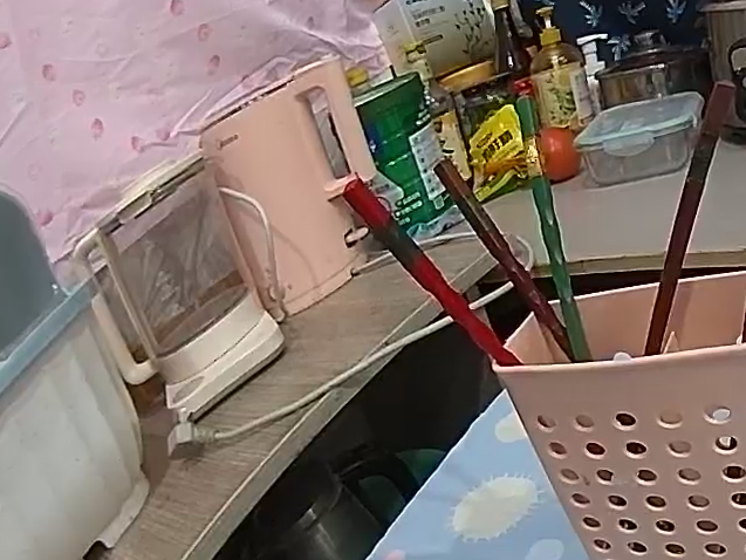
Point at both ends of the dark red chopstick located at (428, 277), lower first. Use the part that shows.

(515, 369) and (346, 182)

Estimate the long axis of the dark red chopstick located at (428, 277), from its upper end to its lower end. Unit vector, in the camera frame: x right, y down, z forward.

(0.69, 0.67, 0.29)

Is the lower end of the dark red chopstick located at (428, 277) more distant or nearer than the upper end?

More distant.

